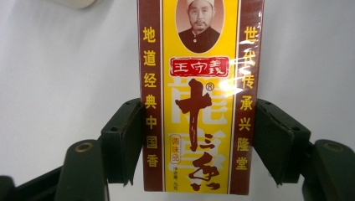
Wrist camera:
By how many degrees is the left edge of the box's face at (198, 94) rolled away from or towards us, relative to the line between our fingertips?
away by 4°
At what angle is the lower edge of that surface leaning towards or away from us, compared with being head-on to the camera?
away by 8°
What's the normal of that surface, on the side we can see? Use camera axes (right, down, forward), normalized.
[-0.07, 0.18, -0.98]
